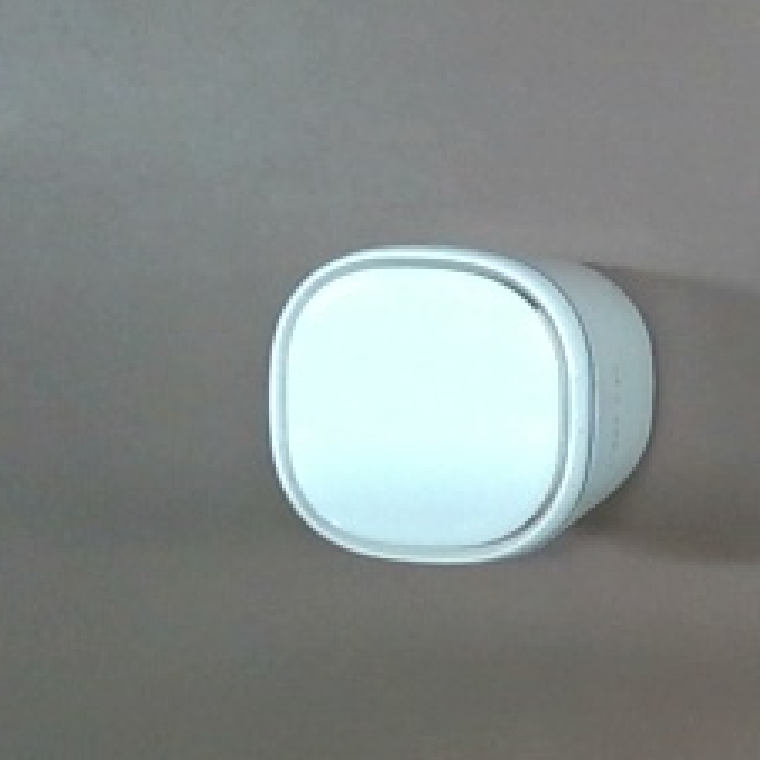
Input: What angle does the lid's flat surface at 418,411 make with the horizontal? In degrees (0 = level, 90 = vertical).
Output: 1°
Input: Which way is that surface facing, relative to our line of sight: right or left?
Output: left
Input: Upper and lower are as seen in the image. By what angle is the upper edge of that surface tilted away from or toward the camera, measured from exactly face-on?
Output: toward the camera by 6°
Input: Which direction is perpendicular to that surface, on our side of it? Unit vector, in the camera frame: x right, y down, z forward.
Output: (-0.43, 0.07, -0.90)
